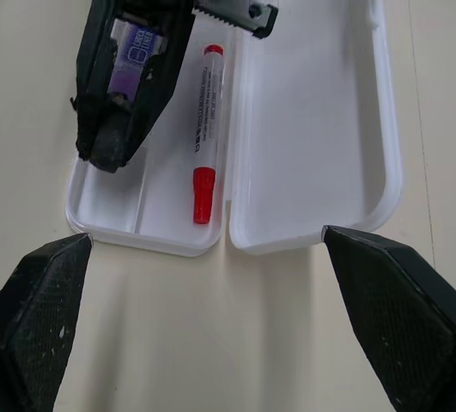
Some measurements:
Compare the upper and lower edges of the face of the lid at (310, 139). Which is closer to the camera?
The lower edge
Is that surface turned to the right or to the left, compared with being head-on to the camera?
Left
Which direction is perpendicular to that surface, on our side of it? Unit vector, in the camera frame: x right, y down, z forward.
x=-0.81, y=-0.28, z=-0.52
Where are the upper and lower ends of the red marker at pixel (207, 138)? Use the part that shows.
(213, 44) and (201, 224)
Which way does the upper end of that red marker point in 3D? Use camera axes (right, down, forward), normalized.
x=0.04, y=-0.94, z=0.35
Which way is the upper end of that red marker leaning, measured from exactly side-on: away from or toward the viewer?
Away
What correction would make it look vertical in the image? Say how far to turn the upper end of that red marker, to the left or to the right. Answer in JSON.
{"turn": "left", "degrees": 4}
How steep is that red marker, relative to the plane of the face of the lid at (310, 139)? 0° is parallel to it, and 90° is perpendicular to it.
3°
